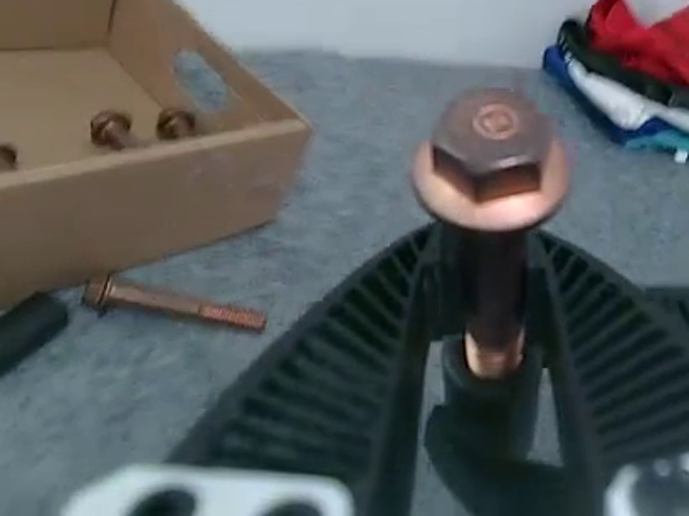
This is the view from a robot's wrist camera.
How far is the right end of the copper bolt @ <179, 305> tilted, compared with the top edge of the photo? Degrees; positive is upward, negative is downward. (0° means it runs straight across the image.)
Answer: -11
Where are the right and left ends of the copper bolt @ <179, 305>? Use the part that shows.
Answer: <265, 322> and <86, 287>
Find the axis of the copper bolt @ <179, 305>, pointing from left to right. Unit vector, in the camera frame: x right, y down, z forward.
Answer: x=0.93, y=0.25, z=0.26
